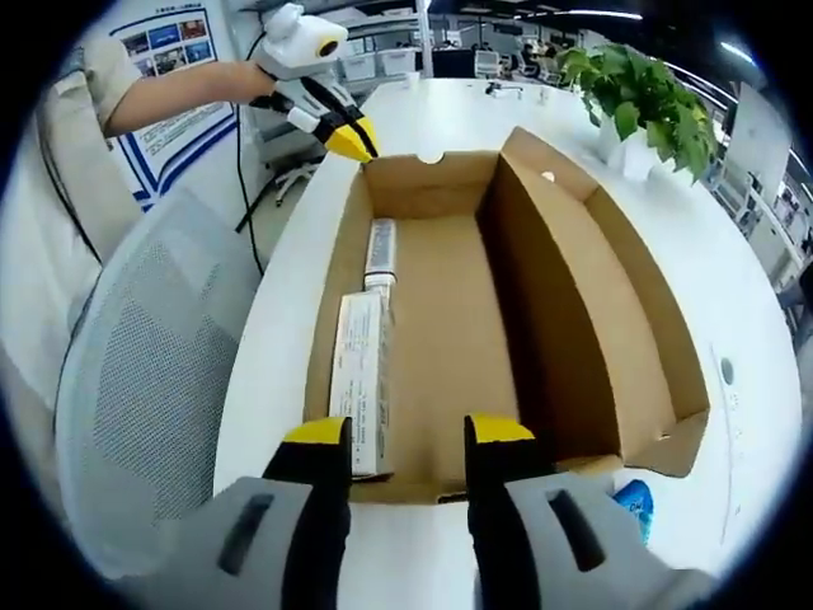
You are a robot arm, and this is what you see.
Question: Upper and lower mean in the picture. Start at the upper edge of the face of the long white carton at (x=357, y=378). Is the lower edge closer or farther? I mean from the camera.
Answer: Closer

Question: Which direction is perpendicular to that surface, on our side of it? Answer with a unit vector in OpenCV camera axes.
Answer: x=-0.07, y=-0.57, z=-0.82

